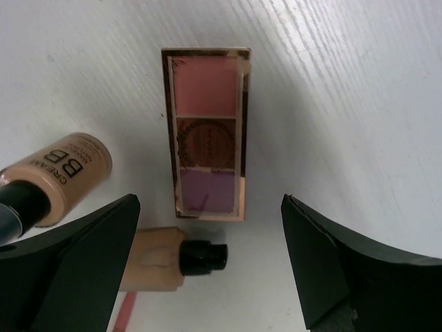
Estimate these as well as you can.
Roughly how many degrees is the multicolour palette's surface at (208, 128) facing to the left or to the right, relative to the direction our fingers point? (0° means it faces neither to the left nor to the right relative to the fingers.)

6 degrees to the left.

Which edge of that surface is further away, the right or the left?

The left edge.

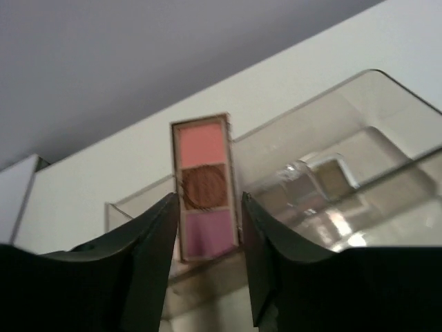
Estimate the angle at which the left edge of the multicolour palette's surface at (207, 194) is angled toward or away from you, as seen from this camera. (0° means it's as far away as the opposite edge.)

18 degrees away from me.

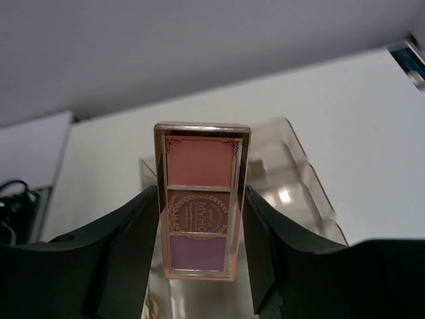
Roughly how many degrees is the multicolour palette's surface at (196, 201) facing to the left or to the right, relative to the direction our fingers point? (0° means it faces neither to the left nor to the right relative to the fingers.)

1 degree to the right.

